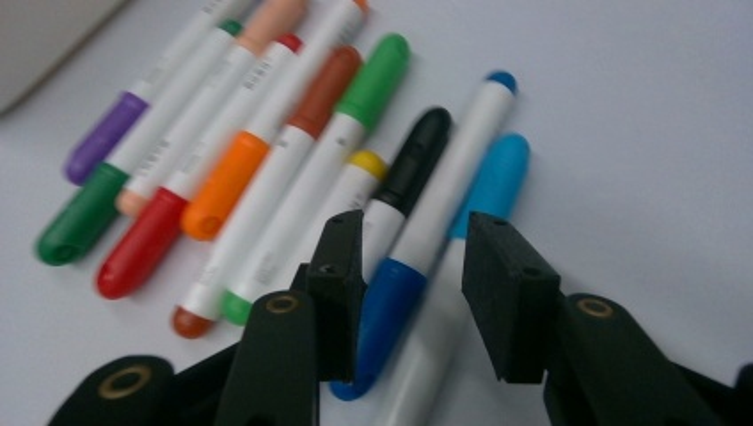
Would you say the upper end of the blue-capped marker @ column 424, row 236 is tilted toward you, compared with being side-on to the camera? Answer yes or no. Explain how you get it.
Ends: upper column 505, row 72; lower column 343, row 400
Axis, lower to upper (right, down, forward): (0.46, -0.84, 0.29)
Result: No.

